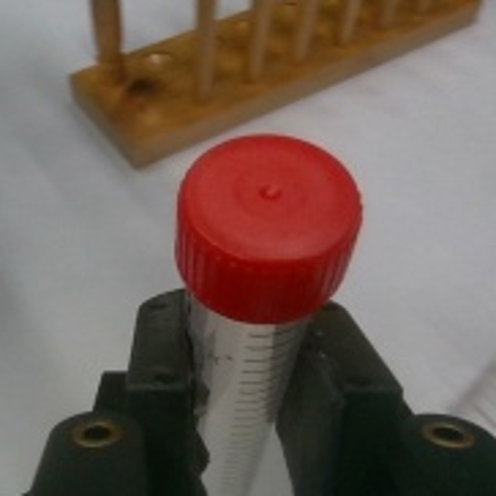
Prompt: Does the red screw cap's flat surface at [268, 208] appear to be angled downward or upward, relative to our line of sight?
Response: upward

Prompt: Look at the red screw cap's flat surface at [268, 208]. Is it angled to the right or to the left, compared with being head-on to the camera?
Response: to the right

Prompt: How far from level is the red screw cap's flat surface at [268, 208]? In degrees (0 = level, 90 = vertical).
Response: 7°

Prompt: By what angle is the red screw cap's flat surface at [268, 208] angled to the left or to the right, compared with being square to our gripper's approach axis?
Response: 2° to the left

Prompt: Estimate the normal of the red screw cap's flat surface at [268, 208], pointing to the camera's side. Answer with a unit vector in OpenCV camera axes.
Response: [0.09, -0.55, -0.83]

